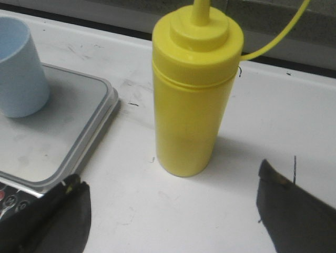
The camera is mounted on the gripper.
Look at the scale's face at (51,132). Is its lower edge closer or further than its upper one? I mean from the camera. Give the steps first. Normal (right, down, forward): x=0.02, y=-0.56, z=-0.83
Result: Closer.
